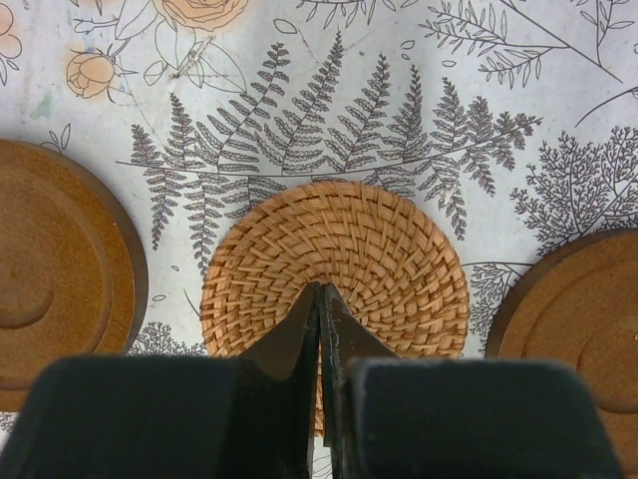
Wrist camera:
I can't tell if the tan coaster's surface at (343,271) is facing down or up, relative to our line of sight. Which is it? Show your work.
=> Normal (right, down, forward): [-0.04, 0.15, -0.99]
Result: Down.
